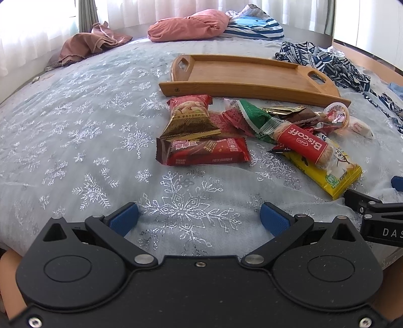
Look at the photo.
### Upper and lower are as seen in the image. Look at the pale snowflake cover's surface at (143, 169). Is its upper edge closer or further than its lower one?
Further.

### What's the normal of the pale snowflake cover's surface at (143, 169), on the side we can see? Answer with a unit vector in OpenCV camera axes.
(-0.02, -0.71, -0.70)

